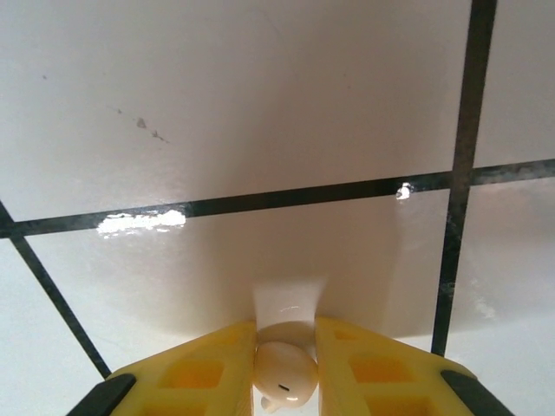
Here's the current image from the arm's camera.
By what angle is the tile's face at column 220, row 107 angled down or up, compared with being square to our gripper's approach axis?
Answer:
5° down
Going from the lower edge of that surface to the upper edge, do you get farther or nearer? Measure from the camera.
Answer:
nearer
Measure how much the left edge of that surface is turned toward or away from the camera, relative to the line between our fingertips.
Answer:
2° away
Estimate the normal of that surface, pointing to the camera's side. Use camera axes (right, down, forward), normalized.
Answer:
[-0.04, 0.51, -0.86]
